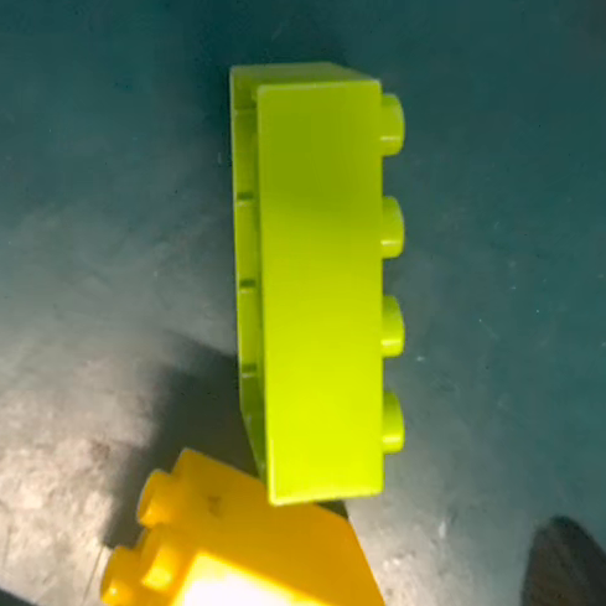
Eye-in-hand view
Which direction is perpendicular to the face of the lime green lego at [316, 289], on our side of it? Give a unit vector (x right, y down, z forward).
(0.17, 0.37, -0.91)
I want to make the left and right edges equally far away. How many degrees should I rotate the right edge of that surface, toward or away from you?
Turn it toward me by 12°.
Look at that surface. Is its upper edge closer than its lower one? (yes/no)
Yes.
